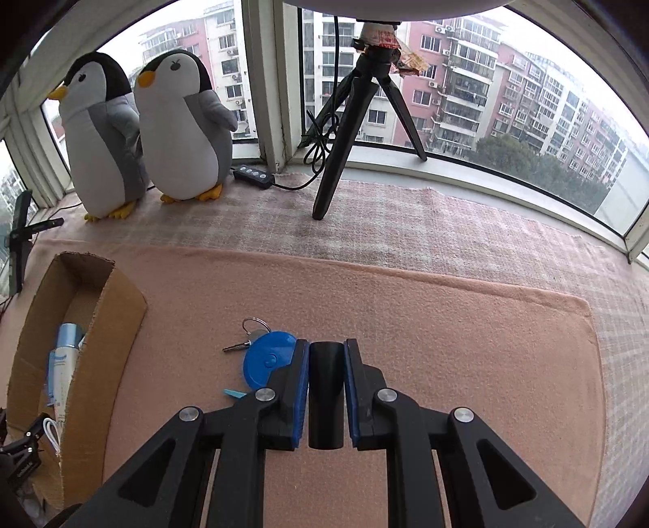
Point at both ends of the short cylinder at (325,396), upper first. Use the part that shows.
(324,341) and (326,449)
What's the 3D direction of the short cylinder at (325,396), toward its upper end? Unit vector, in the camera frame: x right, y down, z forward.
(-0.02, -0.93, 0.38)
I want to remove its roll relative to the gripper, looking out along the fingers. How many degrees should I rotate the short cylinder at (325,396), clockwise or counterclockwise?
turn it 2° clockwise
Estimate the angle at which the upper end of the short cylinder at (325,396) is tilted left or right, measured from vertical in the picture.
1° left
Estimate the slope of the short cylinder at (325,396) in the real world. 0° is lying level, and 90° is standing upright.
15°
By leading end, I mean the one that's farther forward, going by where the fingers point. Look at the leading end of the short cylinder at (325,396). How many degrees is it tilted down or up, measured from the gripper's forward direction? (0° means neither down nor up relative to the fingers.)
57° up
